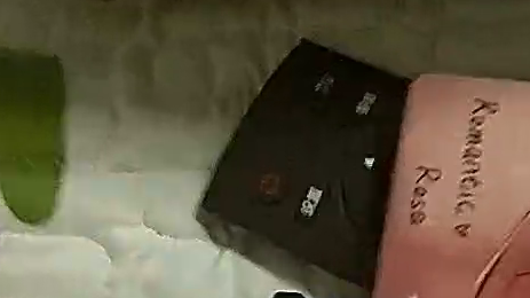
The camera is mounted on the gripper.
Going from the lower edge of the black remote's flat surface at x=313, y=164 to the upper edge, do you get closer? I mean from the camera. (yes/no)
No.

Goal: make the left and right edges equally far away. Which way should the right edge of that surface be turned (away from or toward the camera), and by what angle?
Turn it away from the camera by 14 degrees.

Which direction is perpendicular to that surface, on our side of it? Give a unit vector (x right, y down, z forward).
x=-0.29, y=-0.38, z=-0.88

